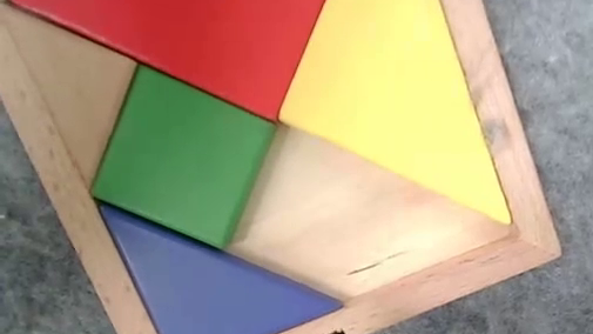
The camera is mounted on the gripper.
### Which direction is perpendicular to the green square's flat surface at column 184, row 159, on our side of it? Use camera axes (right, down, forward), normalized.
x=-0.10, y=-0.03, z=-0.99

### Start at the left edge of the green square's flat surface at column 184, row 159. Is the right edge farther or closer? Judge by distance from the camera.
Closer.

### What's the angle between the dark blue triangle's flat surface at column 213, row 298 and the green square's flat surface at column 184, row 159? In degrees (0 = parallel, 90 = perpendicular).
3 degrees.

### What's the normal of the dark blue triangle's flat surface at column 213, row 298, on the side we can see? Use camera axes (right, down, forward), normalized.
x=-0.05, y=-0.04, z=-1.00

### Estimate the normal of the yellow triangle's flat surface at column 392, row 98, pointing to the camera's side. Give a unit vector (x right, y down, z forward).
x=-0.05, y=-0.02, z=-1.00

